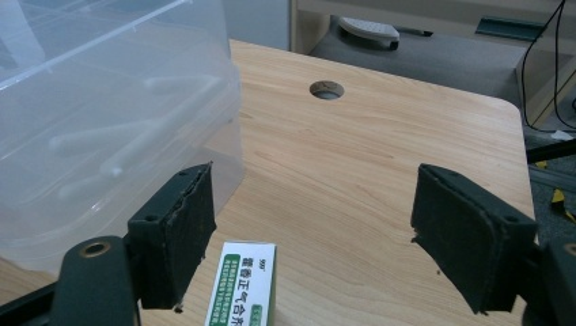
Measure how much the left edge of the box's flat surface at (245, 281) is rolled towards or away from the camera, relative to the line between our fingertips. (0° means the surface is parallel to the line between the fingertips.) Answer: 2 deg away
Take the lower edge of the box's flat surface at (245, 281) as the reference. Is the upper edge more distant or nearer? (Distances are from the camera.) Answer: More distant
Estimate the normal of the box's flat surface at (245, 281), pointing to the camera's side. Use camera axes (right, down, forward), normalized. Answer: [-0.02, -0.69, -0.73]
